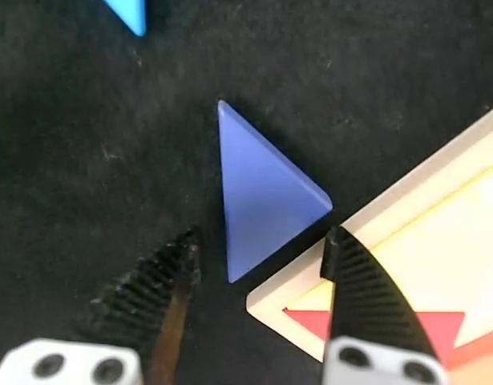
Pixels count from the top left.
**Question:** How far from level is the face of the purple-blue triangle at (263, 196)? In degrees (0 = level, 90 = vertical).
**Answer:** 3°

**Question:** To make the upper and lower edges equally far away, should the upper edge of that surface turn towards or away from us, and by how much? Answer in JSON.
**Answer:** {"turn": "away", "degrees": 33}

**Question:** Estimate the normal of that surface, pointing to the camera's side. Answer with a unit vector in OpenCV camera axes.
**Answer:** [-0.01, 0.54, -0.84]

